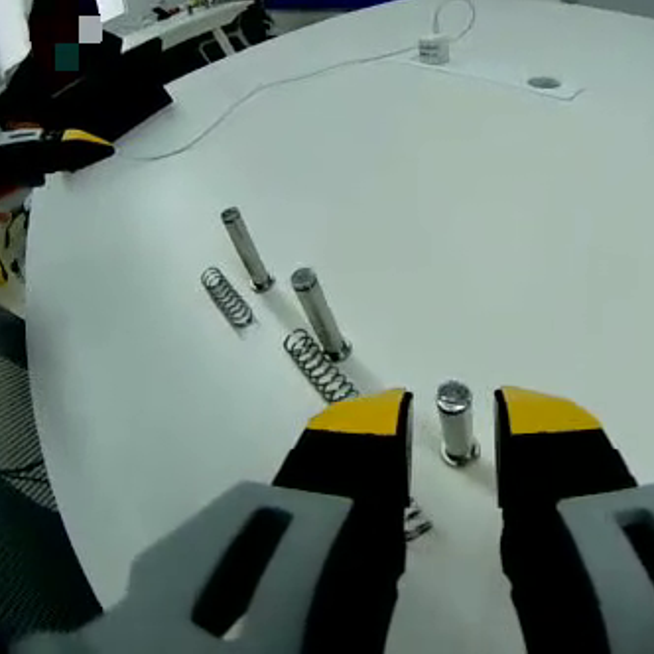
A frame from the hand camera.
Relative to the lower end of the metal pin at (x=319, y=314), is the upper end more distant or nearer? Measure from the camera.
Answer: Nearer.
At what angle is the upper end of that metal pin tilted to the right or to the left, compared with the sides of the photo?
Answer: To the left by 25 deg.
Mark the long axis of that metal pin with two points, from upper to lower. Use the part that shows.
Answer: (x=299, y=268) and (x=341, y=360)
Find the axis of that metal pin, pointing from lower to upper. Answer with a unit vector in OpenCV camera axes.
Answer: x=-0.27, y=-0.59, z=-0.76
